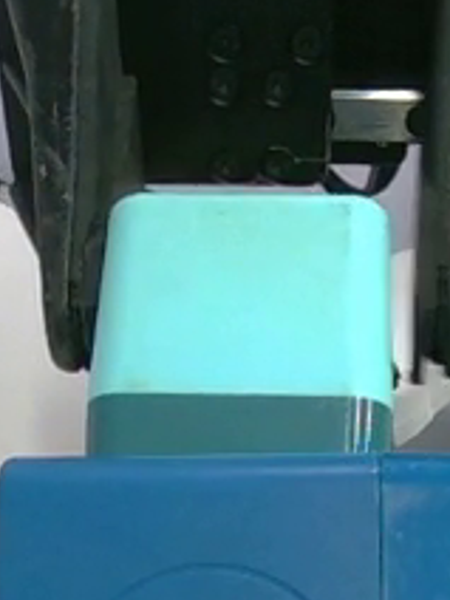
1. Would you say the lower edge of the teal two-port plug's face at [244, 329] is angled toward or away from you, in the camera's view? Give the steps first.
Normal (right, down, forward): [-0.06, -0.51, -0.86]
Result: Toward me
